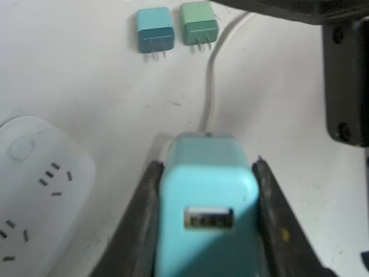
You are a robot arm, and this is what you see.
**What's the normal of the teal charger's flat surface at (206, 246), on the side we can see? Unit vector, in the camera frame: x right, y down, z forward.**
x=-0.01, y=0.29, z=-0.96

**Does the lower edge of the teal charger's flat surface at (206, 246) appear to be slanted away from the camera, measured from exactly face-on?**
yes

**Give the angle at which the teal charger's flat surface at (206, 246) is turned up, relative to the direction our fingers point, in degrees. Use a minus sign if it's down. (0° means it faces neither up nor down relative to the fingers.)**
32

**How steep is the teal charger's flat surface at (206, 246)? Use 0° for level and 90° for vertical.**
36°

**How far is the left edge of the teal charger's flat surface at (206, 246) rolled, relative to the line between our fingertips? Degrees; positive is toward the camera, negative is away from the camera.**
3

